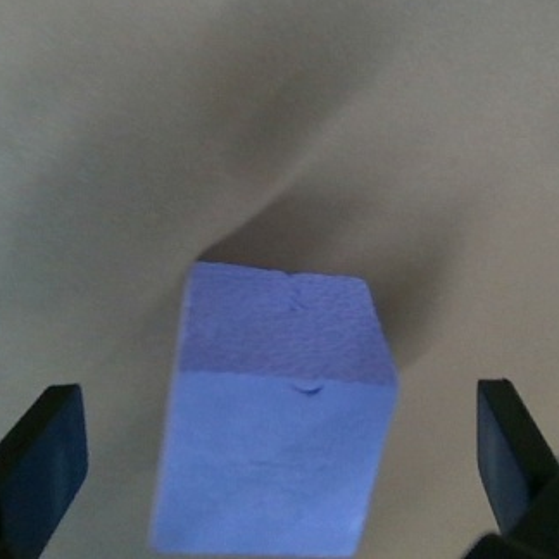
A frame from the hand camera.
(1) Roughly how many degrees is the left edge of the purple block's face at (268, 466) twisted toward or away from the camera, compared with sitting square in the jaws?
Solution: 6 deg toward the camera
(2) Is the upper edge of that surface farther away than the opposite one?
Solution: no
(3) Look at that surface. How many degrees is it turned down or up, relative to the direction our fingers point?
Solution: 11 deg down
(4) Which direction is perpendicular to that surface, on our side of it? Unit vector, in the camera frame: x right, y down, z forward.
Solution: x=0.05, y=0.47, z=-0.88
